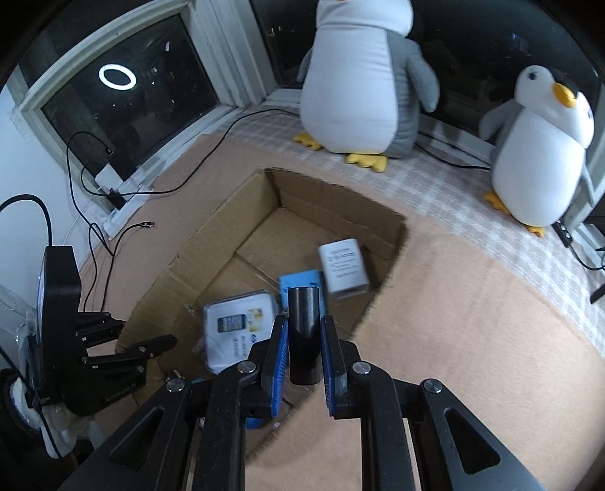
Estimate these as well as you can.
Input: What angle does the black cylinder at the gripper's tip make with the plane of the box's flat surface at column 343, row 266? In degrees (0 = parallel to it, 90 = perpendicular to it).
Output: 20 degrees.
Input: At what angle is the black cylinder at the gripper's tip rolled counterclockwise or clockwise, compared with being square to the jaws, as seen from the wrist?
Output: 2 degrees CCW.
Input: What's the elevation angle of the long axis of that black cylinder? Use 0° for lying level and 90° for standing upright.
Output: 21 degrees.
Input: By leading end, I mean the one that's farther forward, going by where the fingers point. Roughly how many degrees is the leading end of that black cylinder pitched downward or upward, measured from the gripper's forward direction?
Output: 68 degrees up.
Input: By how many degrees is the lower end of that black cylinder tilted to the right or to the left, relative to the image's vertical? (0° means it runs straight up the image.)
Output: 2 degrees right.
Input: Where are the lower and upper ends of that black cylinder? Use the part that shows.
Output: column 306, row 385 and column 303, row 287
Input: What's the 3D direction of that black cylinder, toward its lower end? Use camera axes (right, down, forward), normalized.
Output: x=0.03, y=0.98, z=-0.19
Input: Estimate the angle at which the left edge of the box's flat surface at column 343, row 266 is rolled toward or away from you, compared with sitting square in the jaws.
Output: 12 degrees away.
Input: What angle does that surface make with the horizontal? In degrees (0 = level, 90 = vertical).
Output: 2 degrees.
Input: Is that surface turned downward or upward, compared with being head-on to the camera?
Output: Up.
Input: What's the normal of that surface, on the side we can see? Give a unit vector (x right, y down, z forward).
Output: x=-0.20, y=-0.51, z=-0.84
